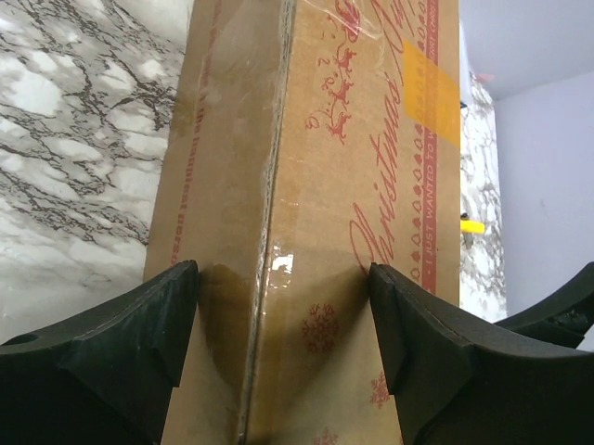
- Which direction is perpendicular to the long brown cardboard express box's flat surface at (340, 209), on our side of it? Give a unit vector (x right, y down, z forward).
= x=0.65, y=-0.09, z=-0.75
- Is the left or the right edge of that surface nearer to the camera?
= The left edge.
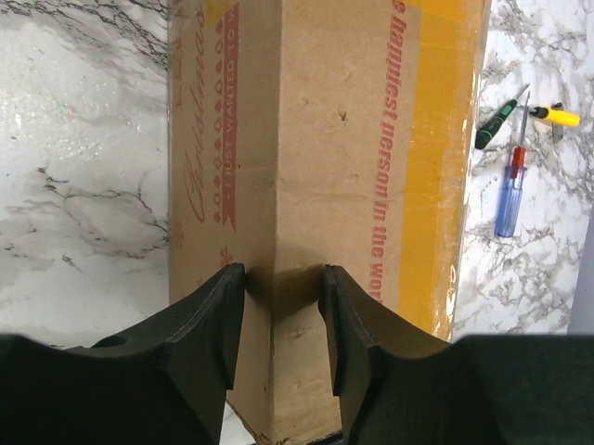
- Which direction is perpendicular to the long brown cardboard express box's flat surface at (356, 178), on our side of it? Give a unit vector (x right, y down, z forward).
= x=0.53, y=0.13, z=-0.84
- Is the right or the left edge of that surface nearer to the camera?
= The left edge.
